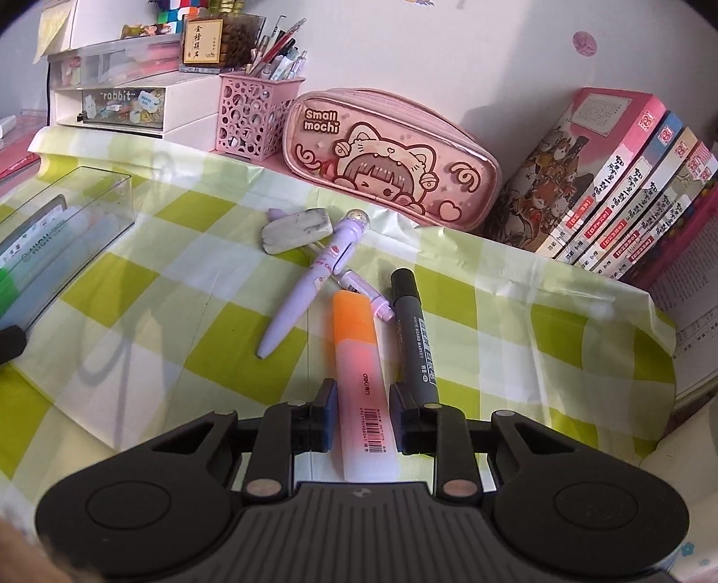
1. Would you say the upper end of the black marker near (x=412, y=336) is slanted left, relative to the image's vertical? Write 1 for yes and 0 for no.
1
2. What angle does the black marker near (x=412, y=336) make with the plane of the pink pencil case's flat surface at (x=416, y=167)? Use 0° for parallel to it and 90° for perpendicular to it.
79°
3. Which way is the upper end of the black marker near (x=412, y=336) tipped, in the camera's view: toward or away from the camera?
away
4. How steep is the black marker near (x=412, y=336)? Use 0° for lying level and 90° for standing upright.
0°
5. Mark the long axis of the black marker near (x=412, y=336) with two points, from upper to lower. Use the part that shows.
(x=400, y=268) and (x=424, y=404)
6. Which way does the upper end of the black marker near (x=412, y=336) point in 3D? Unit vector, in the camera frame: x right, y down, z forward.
(-0.03, -0.67, 0.74)
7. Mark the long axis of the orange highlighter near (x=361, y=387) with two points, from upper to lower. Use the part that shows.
(x=350, y=289) and (x=372, y=483)
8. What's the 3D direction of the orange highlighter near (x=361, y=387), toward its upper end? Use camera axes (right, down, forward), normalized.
(-0.09, -0.70, 0.71)
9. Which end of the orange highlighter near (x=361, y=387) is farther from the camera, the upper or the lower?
upper
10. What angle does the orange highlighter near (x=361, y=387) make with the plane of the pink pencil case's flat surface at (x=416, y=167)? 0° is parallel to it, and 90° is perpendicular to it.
74°
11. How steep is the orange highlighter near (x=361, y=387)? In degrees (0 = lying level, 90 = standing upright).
1°
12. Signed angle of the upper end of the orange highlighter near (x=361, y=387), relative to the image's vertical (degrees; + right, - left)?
-6
